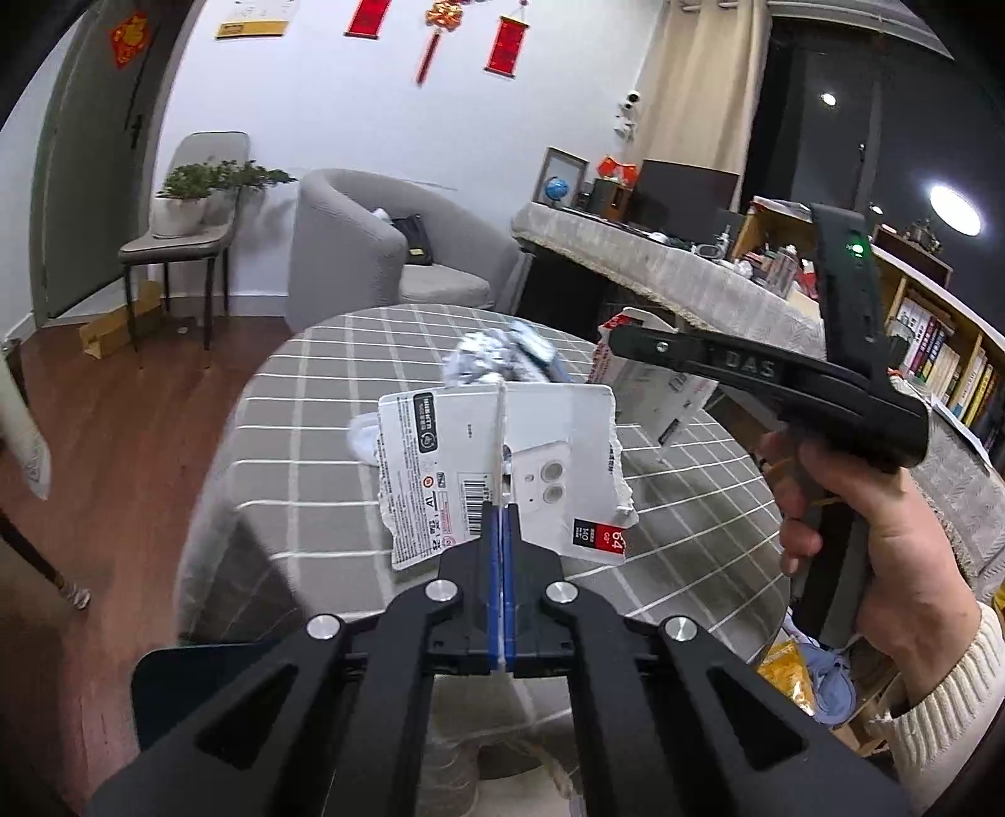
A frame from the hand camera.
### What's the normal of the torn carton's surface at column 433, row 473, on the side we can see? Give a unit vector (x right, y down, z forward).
(0.14, 0.05, -0.99)

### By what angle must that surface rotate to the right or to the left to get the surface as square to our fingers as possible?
Turn it left by 7 degrees

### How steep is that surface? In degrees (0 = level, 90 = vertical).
61 degrees

